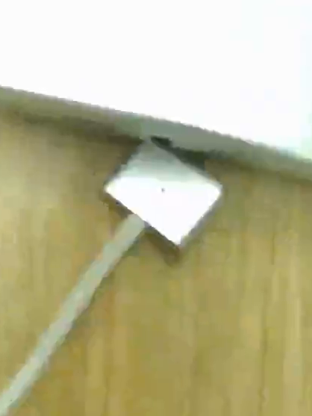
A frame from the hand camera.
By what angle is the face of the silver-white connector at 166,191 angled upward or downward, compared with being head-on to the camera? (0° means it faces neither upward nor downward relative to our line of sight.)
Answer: 10 degrees up.
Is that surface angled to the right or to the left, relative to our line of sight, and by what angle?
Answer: 4 degrees right.
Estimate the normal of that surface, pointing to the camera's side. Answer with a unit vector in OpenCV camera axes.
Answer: [0.06, -0.15, -0.99]
